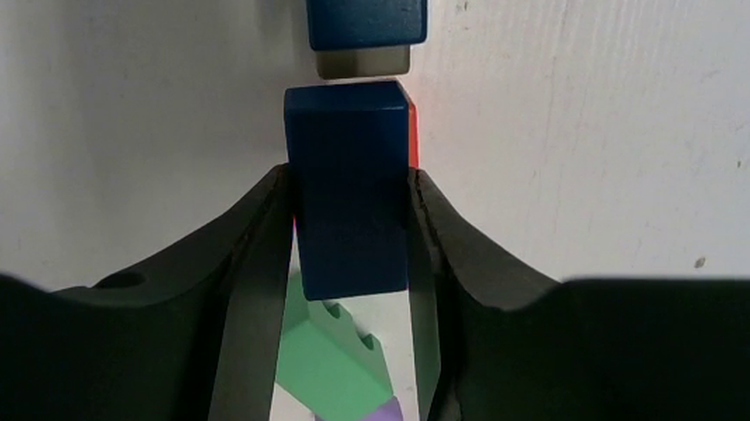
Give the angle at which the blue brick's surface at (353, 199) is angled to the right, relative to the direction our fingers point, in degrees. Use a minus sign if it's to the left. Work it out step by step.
Normal (right, down, forward): (0.08, 0.54, -0.84)
Fingers: (0.01, -0.87, 0.50)
Result: 6

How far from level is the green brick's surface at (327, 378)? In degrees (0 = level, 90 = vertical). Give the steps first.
Normal (right, down, forward): (0.19, 0.50, -0.85)
Up: (0.18, 0.53, -0.83)
Result: 2 degrees.

